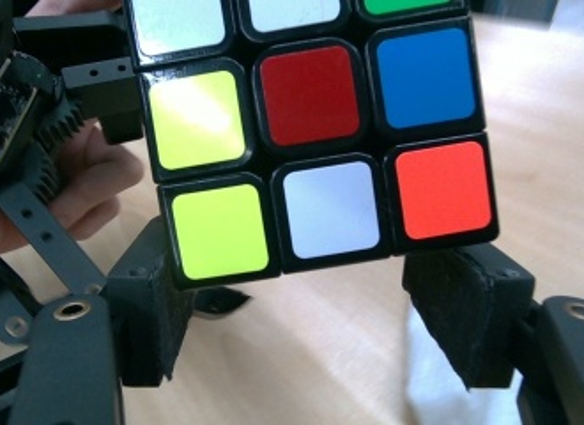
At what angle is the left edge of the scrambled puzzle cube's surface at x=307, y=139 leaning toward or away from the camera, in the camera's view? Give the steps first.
Normal (right, down, forward): (0.00, 0.16, -0.99)
Result: Toward the camera by 2°.
